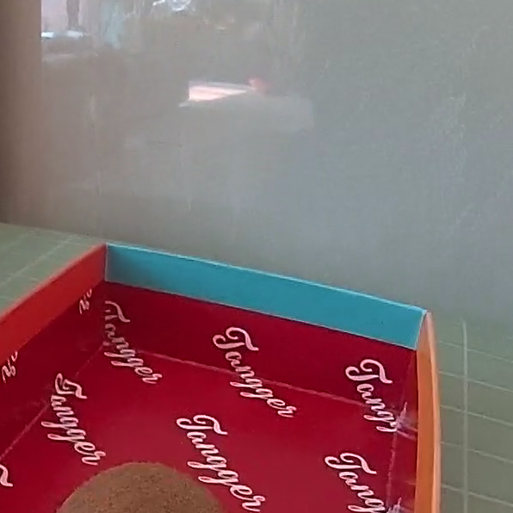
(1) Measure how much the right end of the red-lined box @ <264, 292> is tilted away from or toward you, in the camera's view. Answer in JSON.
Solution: {"direction": "toward", "degrees": 9}
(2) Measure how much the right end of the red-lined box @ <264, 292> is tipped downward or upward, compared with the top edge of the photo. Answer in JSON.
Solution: {"direction": "down", "degrees": 13}
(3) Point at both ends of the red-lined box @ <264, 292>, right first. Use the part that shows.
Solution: <422, 331> and <105, 259>
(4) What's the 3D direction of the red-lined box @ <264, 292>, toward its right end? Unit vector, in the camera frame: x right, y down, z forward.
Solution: x=0.96, y=0.20, z=-0.17
